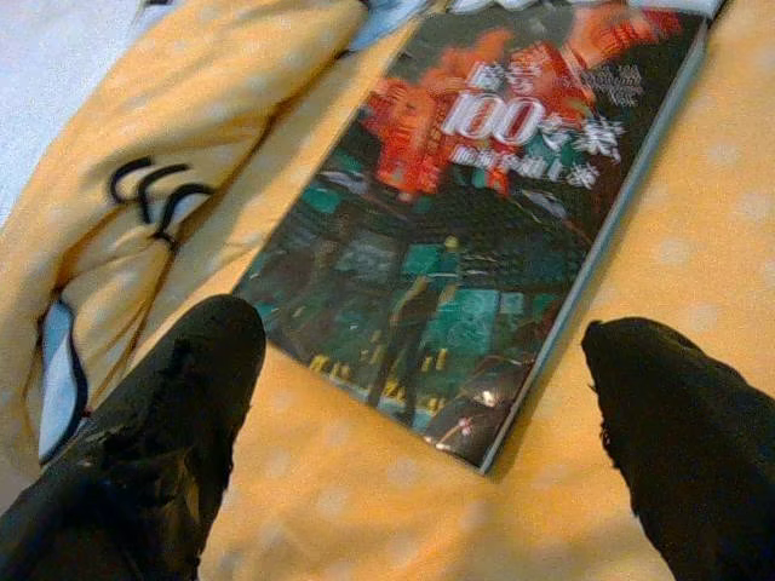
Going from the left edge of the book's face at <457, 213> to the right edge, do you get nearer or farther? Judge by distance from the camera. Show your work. Normal (right, down, forward): x=-0.42, y=-0.42, z=-0.80
Result: nearer
